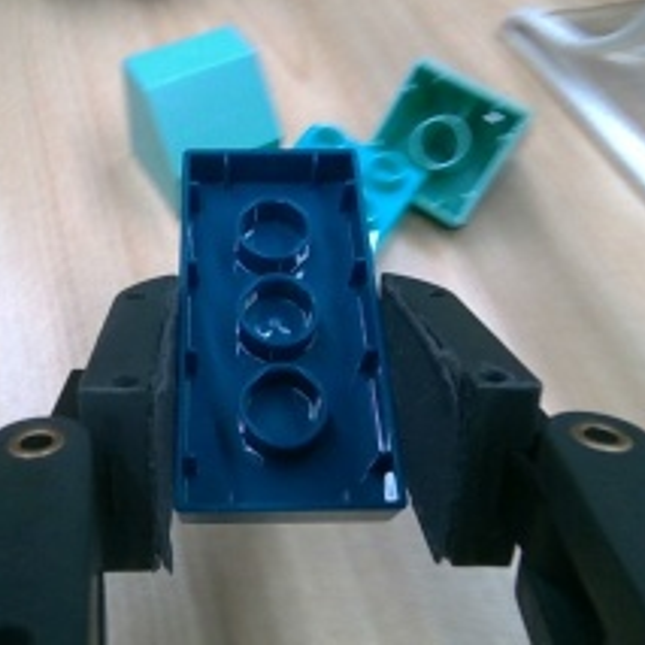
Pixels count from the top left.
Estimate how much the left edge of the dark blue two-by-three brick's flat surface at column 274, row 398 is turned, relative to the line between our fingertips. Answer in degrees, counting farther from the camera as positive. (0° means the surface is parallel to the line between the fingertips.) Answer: 2
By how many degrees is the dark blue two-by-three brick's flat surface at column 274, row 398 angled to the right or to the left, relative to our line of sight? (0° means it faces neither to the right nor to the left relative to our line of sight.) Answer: 2° right
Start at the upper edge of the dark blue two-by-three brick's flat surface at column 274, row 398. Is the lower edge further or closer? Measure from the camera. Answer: Closer
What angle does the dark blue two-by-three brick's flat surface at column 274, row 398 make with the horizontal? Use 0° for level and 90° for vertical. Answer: 6°
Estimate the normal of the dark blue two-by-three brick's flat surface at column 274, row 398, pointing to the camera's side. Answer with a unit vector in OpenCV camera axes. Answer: x=0.10, y=-0.44, z=-0.89
